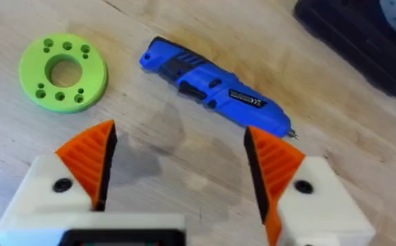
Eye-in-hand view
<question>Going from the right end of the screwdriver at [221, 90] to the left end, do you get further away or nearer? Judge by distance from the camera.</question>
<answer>Nearer</answer>
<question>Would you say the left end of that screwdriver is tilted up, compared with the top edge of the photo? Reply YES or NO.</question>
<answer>YES</answer>
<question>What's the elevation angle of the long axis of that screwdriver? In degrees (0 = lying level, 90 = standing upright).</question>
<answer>4 deg</answer>
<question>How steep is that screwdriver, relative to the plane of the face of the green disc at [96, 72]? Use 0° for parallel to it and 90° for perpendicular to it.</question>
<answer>4 deg</answer>
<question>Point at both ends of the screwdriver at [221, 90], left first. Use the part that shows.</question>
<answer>[146, 47] and [299, 136]</answer>
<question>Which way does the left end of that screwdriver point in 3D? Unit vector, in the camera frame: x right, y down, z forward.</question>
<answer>[-0.86, -0.49, -0.15]</answer>
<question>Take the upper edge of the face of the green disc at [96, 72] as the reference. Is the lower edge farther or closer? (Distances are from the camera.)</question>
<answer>Closer</answer>
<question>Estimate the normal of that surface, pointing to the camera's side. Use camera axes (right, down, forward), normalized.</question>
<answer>[0.31, -0.11, -0.94]</answer>
